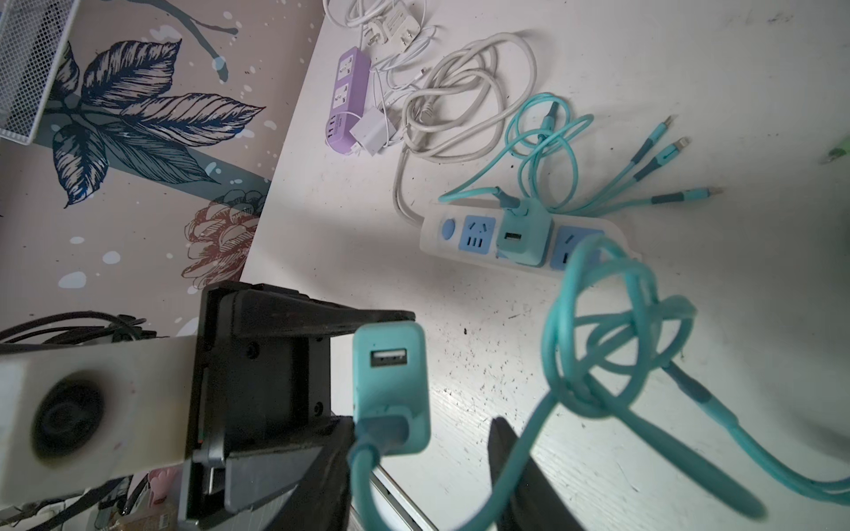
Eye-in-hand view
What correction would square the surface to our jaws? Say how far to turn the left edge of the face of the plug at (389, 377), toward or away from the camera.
turn it 1° toward the camera

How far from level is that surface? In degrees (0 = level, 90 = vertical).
37°

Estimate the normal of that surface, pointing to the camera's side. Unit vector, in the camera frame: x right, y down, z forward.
[0.00, -0.20, -0.98]

